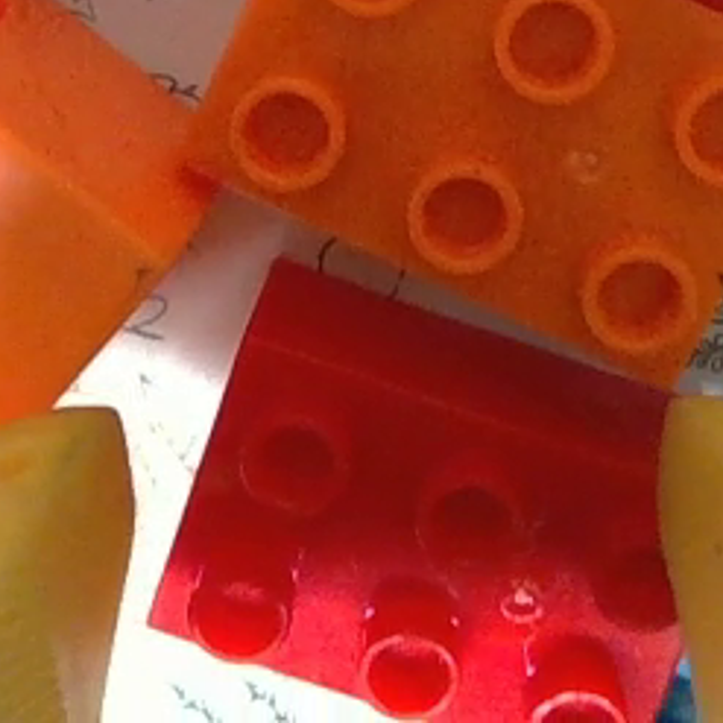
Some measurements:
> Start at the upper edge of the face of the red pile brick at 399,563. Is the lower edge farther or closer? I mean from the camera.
Farther.
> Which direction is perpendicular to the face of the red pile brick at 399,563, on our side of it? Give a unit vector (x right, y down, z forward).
x=-0.07, y=0.40, z=-0.91
